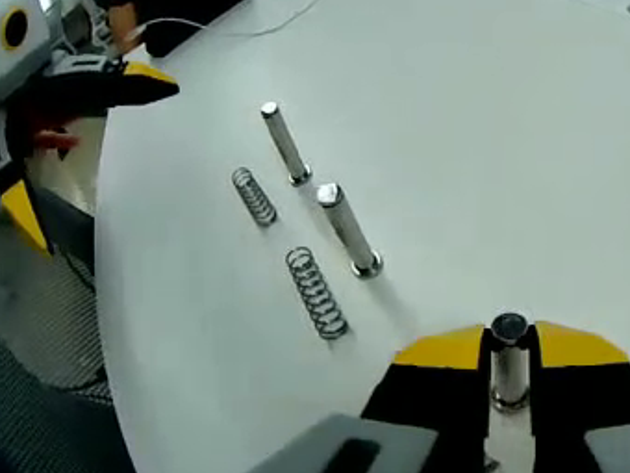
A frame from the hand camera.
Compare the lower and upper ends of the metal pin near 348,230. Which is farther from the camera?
lower
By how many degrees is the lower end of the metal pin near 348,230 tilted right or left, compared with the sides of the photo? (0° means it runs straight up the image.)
28° right
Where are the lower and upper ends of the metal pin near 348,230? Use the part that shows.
373,275 and 325,184
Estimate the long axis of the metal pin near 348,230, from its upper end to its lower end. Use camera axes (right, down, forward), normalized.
(0.37, 0.58, 0.73)
